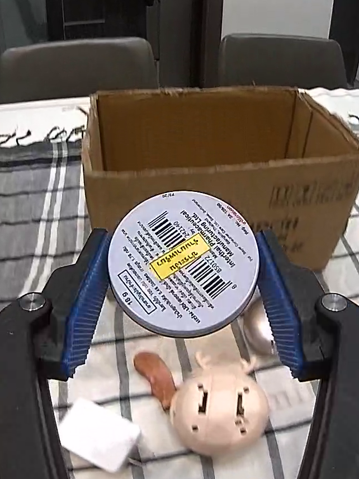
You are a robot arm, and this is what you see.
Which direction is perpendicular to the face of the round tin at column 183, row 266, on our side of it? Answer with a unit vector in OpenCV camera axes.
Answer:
(-0.01, -0.37, -0.93)
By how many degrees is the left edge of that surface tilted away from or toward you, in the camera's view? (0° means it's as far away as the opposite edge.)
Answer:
0°
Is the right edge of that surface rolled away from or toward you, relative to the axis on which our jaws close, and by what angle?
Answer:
1° toward
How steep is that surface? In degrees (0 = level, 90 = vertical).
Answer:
22°
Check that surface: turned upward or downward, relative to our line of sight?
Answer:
Up
